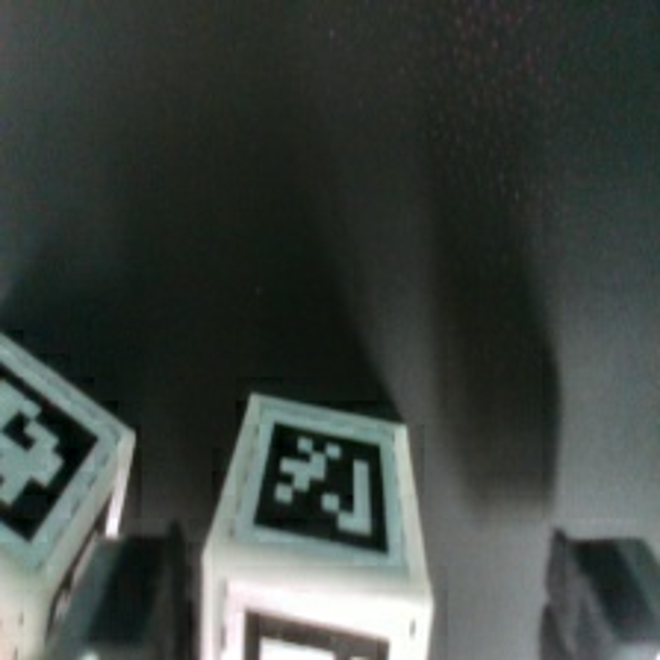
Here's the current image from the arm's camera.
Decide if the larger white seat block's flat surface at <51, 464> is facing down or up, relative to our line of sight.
Up.
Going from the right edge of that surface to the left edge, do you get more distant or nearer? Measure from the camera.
Nearer.
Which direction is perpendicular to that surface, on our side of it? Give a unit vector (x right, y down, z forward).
[0.44, -0.81, -0.39]
